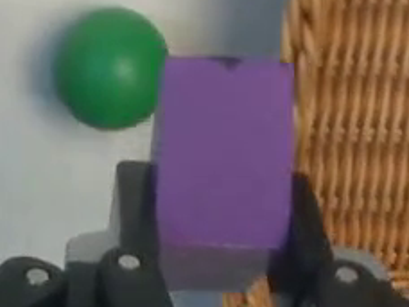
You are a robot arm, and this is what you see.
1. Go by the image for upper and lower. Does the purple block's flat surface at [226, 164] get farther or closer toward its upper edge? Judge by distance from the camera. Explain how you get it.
Normal (right, down, forward): (0.14, -0.38, -0.92)
Result: farther
